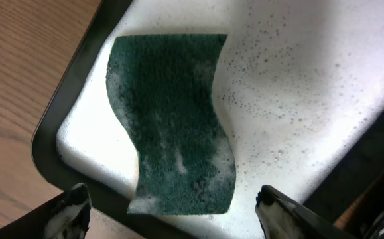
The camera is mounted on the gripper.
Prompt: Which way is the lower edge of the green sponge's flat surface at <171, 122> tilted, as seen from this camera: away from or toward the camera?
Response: Away from the camera

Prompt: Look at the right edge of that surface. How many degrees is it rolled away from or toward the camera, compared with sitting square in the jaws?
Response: 1° toward the camera

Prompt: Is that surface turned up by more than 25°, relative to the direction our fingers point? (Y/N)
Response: N

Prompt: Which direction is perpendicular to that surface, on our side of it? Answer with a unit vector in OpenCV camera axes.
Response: [0.06, 0.19, -0.98]

